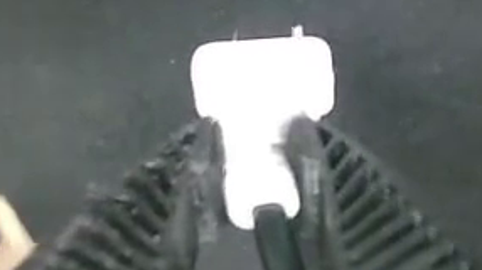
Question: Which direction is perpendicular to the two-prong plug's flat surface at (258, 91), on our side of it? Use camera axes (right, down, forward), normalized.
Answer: (-0.11, -0.06, -0.99)

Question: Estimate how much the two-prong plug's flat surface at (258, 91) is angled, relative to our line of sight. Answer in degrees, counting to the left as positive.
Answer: 5

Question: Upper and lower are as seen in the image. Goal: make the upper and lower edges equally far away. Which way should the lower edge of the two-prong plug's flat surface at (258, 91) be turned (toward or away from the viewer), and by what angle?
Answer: Turn it 7° away from the viewer

